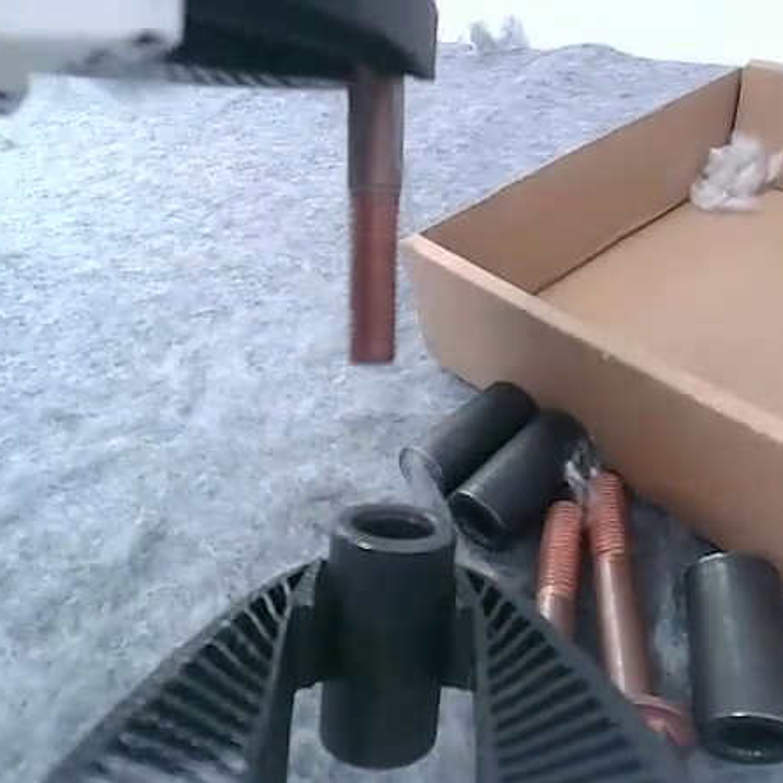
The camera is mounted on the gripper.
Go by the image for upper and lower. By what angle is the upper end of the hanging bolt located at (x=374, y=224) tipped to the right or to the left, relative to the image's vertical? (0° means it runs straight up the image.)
Right by 1°.

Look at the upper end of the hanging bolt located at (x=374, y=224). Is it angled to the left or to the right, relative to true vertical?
Right.

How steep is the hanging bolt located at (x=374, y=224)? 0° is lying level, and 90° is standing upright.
59°.

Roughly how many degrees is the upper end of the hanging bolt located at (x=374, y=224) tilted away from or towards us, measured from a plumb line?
Away by 28°.

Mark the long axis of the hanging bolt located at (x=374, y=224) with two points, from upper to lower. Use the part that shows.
(x=376, y=70) and (x=373, y=365)

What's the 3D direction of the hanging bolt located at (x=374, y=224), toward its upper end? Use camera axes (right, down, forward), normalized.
[0.02, -0.99, -0.16]

